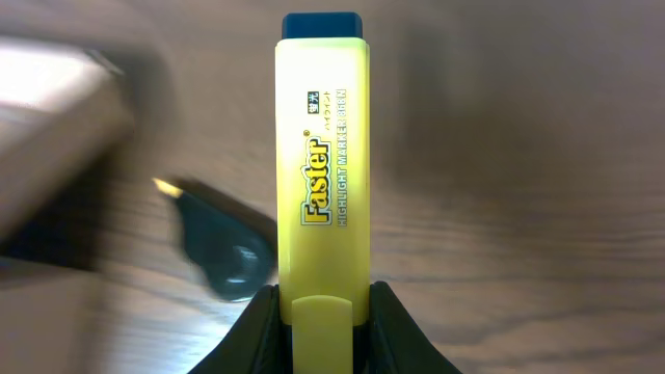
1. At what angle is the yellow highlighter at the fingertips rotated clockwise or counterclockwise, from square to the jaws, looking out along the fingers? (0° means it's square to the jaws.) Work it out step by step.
Ends: upper (324, 12); lower (321, 373)
Axis, lower to upper (right, down, forward): x=0.01, y=-1.00, z=-0.03
Fingers: x=0.00, y=-0.42, z=0.91
Result: 0 degrees.
